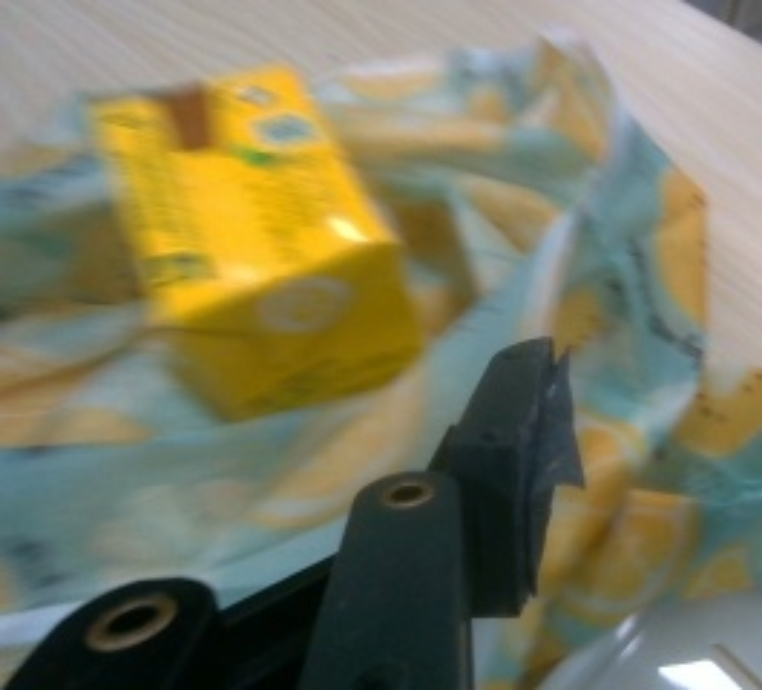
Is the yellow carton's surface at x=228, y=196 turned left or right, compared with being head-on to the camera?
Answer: Left
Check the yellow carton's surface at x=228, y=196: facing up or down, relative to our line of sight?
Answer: Up
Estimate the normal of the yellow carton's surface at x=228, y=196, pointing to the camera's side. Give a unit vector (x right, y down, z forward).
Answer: [-0.20, -0.55, -0.81]
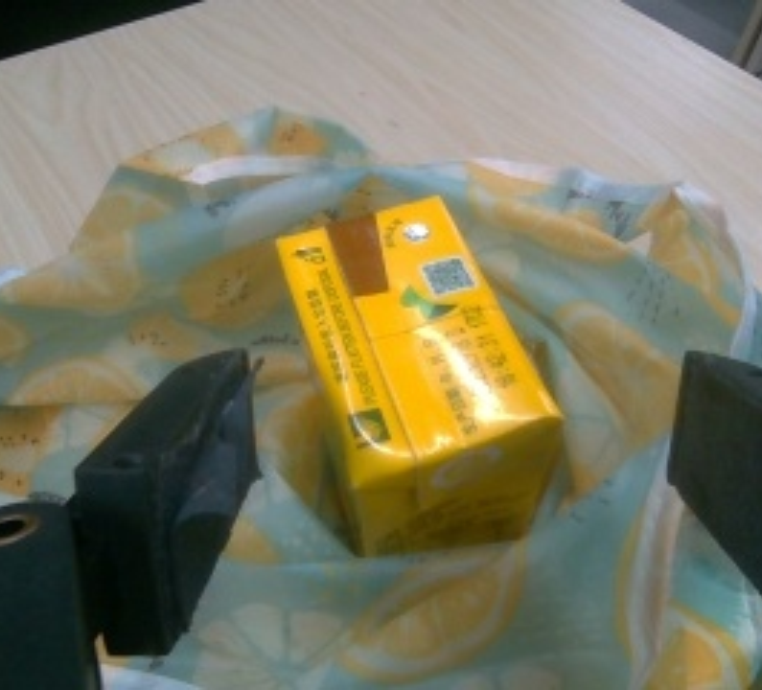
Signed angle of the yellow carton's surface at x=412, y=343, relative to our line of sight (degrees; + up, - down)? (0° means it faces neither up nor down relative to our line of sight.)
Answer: 35
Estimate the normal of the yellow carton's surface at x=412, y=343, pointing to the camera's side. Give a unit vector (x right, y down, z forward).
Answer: [-0.07, -0.58, -0.81]
